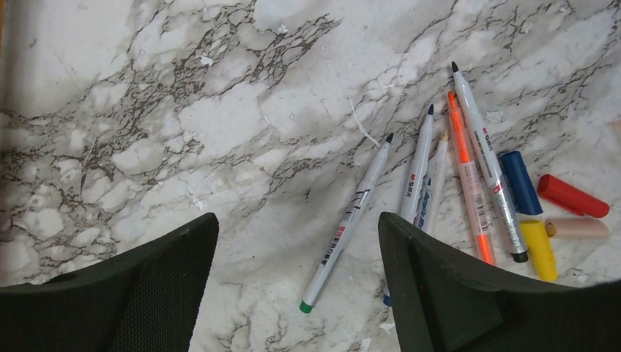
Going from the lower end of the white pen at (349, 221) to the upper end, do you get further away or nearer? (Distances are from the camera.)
nearer

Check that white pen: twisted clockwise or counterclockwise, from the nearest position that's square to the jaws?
clockwise

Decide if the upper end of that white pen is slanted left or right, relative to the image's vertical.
right

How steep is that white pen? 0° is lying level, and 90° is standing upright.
1°

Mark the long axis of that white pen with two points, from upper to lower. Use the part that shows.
(394, 133) and (302, 312)

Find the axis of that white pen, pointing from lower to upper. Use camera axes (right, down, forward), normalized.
x=0.43, y=-0.89, z=-0.12

